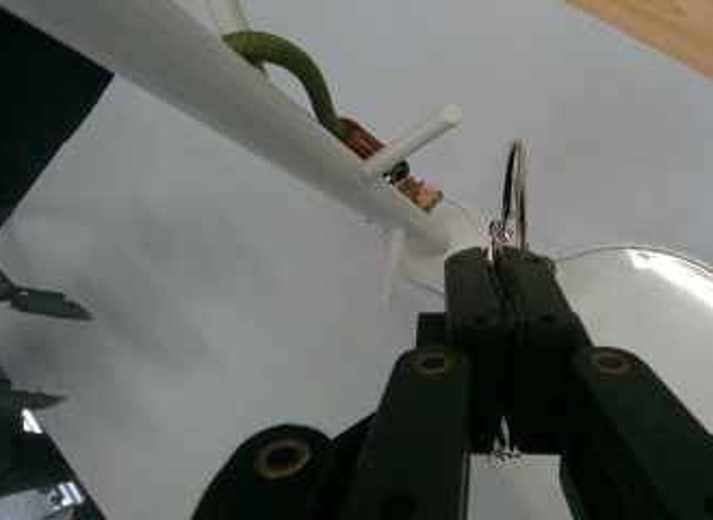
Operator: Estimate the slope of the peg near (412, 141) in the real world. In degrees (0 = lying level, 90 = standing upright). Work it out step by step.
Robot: Ends: left (363, 174); right (461, 109)
Axis, right to left (right, down, forward): (-0.52, 0.23, 0.82)
Up: (-0.45, -0.15, -0.88)
Result: 32 degrees
